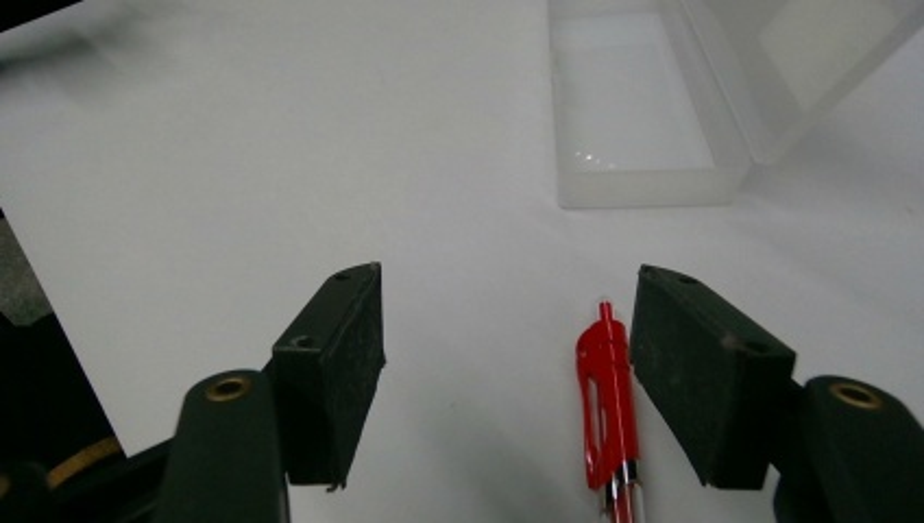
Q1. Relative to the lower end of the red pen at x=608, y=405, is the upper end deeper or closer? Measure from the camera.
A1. Deeper.

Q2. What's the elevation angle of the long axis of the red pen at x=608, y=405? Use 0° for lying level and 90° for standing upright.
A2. 3 degrees.

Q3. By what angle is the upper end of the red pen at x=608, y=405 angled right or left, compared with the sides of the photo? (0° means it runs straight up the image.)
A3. Left by 4 degrees.

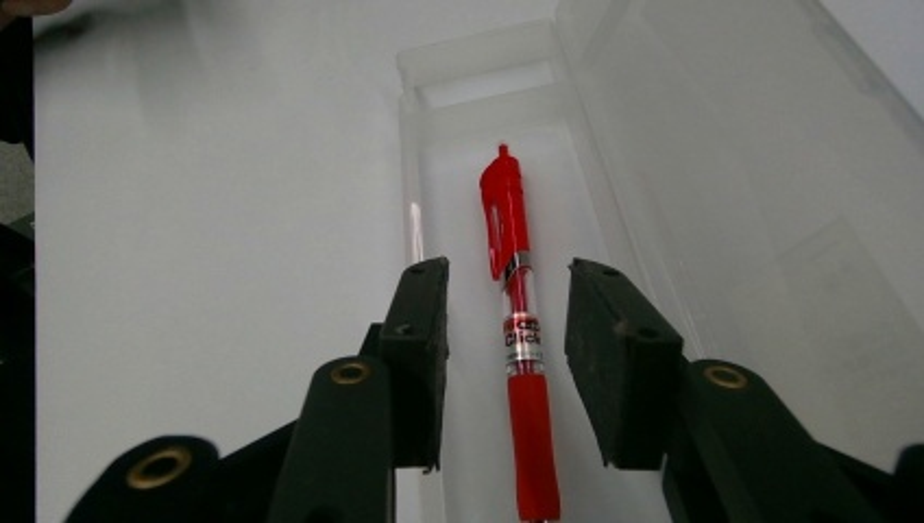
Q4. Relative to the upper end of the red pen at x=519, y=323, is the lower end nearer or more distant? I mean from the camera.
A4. Nearer.

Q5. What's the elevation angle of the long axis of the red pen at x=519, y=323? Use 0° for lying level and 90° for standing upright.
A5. 0 degrees.

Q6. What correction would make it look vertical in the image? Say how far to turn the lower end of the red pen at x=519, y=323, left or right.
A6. Turn it left by 7 degrees.

